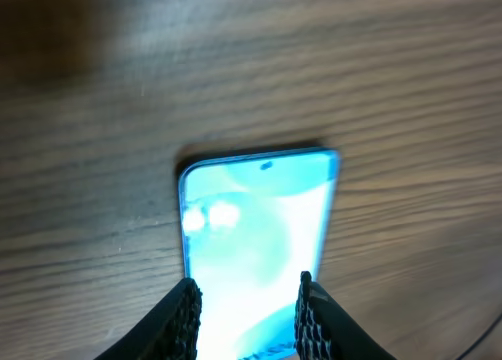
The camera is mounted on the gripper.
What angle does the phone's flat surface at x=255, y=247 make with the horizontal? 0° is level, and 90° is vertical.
2 degrees
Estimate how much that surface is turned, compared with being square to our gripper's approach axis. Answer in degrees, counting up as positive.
-1
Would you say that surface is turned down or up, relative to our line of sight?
Down
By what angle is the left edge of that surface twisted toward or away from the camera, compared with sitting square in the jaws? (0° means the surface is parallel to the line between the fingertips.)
Toward by 22 degrees
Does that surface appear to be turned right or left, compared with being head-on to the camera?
Right
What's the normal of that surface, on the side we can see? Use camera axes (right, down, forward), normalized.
[0.37, 0.43, -0.82]
